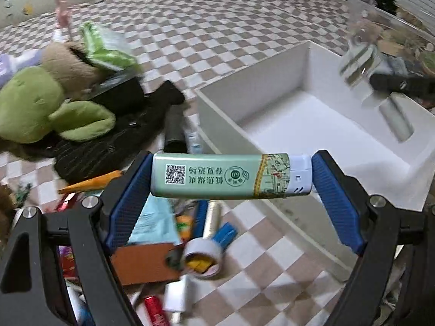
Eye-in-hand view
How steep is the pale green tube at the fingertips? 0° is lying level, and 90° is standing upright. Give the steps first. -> Ends: right (312, 174); left (150, 175)
Axis, left to right (right, down, forward): (1.00, 0.00, -0.02)
Up: (0.02, -0.53, -0.85)
Result: 2 deg
